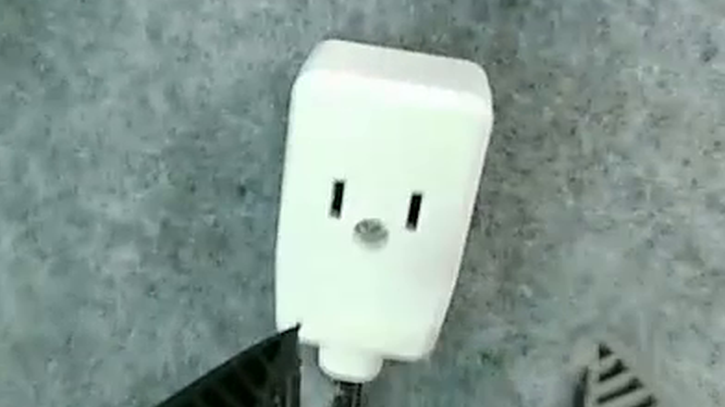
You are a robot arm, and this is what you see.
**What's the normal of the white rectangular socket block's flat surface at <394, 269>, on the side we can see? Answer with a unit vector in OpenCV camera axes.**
[-0.16, 0.42, -0.89]

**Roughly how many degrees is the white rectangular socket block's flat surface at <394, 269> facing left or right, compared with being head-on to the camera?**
9° left.

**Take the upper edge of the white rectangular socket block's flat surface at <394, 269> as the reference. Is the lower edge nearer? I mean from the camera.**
No.

